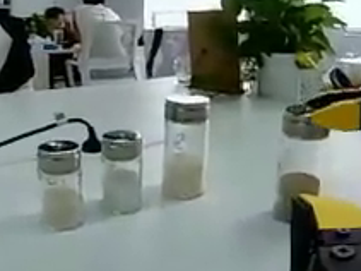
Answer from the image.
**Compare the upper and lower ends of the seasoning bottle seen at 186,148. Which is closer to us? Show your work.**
Ends: upper 189,95; lower 182,200
Axis, lower to upper (right, down, forward): (0.04, -0.95, -0.30)
Result: Upper

